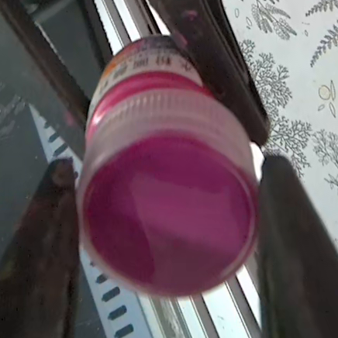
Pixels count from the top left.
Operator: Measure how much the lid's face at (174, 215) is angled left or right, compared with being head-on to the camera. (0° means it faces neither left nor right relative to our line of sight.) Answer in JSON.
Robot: {"direction": "left", "degrees": 4}
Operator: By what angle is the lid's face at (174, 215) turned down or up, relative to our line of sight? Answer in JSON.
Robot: {"direction": "down", "degrees": 34}
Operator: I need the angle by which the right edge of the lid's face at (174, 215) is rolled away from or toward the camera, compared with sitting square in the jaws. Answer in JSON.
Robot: {"direction": "toward", "degrees": 4}
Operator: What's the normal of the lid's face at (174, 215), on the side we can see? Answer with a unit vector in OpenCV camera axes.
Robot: [-0.07, 0.51, -0.86]
